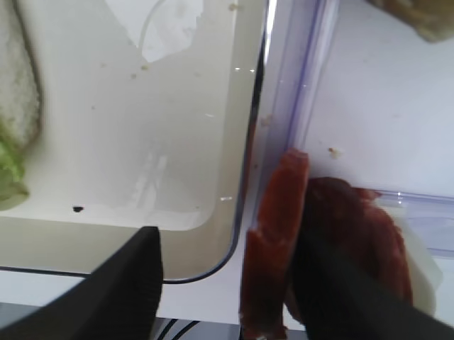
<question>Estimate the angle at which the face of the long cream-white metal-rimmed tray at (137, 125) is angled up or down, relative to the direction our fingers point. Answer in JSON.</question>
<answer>{"direction": "down", "degrees": 7}</answer>
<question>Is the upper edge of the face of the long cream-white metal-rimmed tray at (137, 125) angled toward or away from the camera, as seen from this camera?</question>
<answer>toward</answer>
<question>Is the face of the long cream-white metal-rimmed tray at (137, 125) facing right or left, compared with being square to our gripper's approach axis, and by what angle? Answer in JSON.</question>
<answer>{"direction": "left", "degrees": 1}</answer>
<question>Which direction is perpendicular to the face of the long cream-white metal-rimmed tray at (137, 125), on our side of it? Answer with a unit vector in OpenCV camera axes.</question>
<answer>x=-0.02, y=0.51, z=-0.86</answer>
